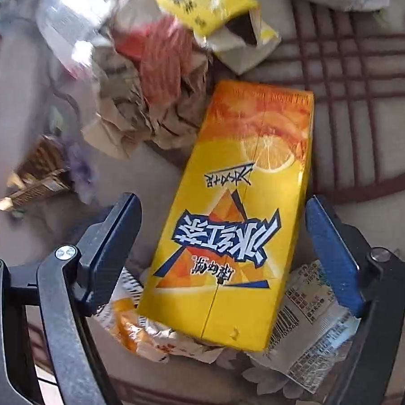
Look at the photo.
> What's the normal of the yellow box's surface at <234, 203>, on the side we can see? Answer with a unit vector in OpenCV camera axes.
x=-0.27, y=-0.28, z=-0.92
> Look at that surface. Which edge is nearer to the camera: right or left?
Right.
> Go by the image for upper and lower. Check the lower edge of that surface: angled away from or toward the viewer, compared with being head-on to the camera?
Toward.
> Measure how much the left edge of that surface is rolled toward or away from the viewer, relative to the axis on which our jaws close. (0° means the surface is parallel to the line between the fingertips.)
12° away.
